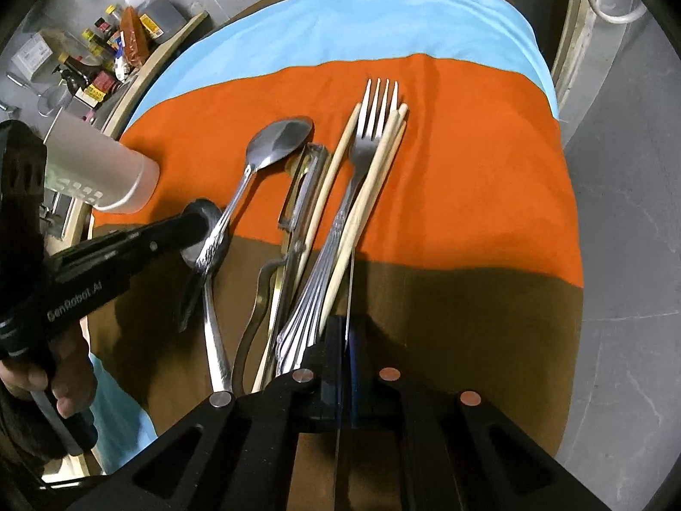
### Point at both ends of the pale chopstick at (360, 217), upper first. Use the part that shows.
(404, 103) and (315, 331)

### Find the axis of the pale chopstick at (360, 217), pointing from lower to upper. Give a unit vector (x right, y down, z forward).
x=0.36, y=-0.92, z=0.17

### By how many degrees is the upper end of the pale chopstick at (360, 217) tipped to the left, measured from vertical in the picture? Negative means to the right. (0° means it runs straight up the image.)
-21

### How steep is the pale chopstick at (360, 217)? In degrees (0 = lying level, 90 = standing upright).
3°.

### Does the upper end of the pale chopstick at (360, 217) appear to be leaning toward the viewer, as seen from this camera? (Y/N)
N

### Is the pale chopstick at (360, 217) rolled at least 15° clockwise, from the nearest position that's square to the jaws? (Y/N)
Y

